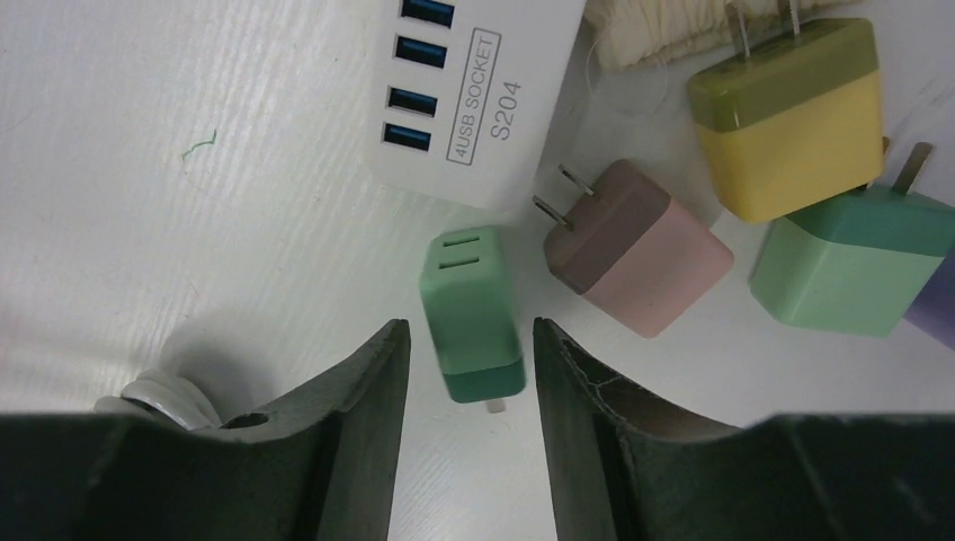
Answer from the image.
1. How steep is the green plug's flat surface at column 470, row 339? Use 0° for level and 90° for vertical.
4°
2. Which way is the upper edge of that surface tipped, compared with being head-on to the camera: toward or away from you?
toward
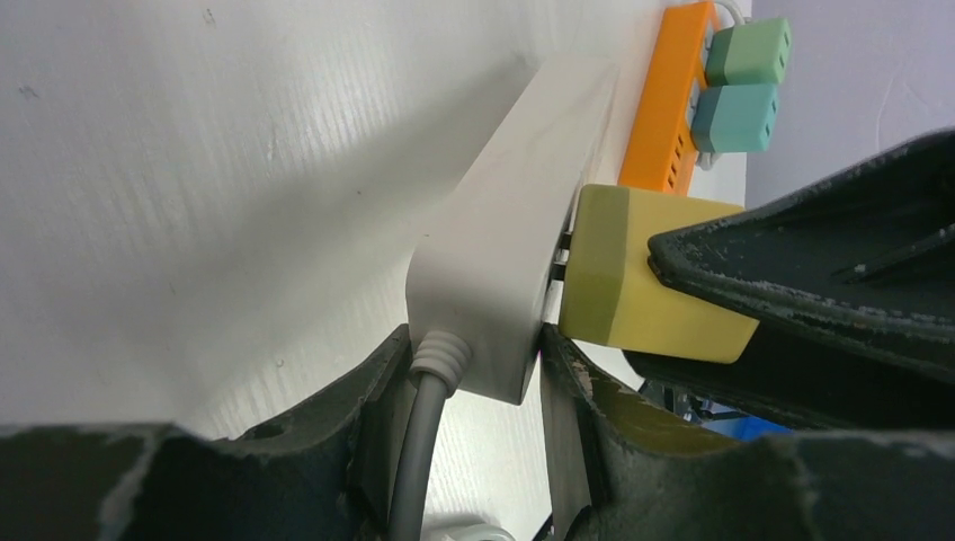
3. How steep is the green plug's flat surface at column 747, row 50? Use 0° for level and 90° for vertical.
88°
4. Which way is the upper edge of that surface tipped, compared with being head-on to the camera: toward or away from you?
away
